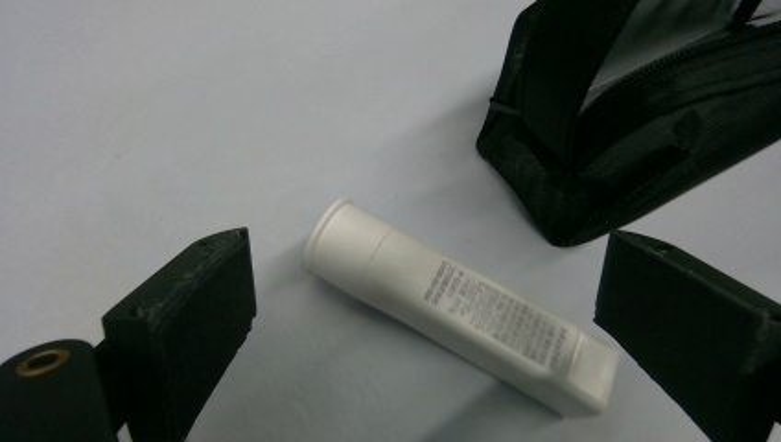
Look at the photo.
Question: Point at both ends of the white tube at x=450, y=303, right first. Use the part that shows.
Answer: x=611, y=396 and x=315, y=225

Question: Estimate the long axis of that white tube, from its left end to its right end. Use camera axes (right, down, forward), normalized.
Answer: [0.86, 0.48, -0.16]

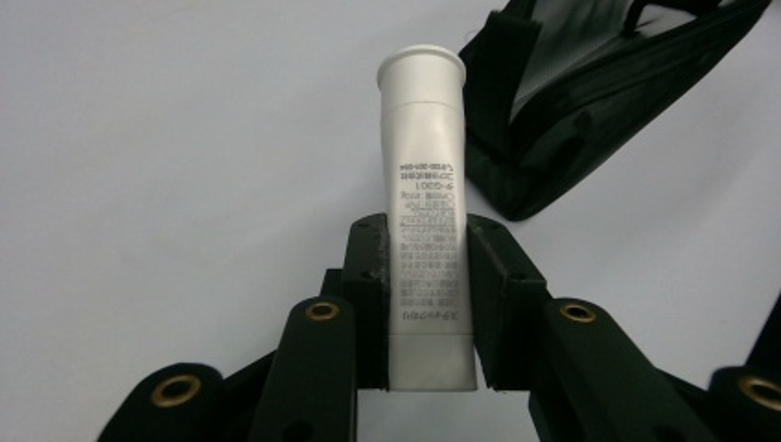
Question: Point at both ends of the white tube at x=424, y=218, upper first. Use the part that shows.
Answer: x=415, y=46 and x=433, y=390

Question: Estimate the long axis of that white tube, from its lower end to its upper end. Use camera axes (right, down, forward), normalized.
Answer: [-0.02, -0.96, 0.29]

